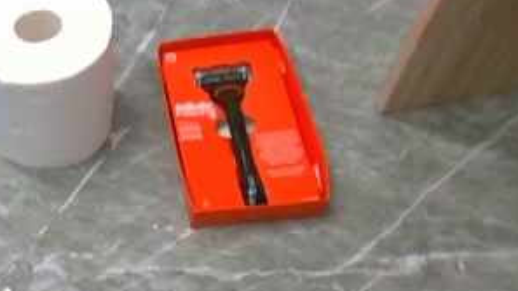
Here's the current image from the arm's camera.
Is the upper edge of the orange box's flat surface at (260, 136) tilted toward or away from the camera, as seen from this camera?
away
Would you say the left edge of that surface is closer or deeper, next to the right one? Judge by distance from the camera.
closer
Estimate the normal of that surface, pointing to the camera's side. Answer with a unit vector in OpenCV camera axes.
[0.14, -0.59, -0.79]
